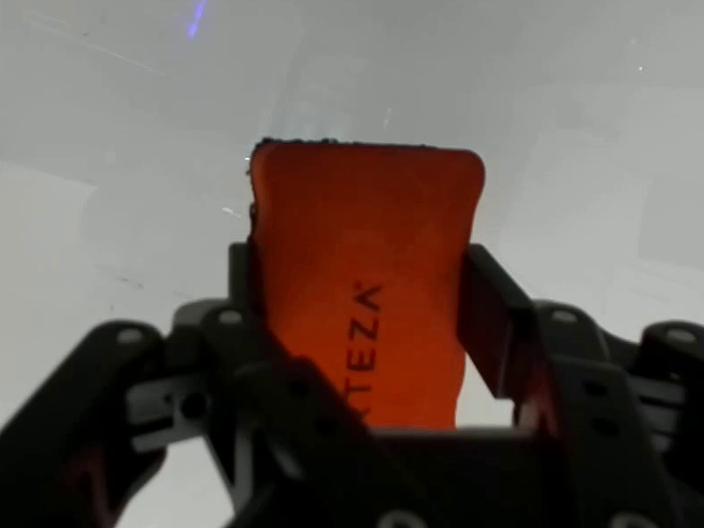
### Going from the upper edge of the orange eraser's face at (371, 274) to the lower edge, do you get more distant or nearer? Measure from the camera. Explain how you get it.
Normal (right, down, forward): [0.28, 0.24, -0.93]
Result: more distant

